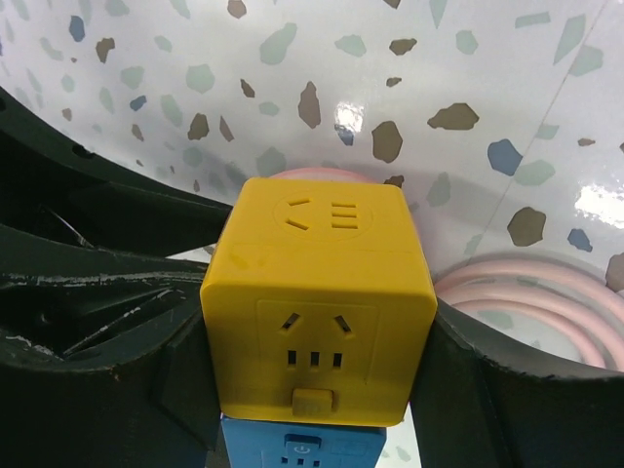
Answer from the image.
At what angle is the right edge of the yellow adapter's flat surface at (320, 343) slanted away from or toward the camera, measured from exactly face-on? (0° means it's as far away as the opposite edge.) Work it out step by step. Normal (right, down, forward): [-0.04, 0.50, -0.87]
Result: 2 deg toward
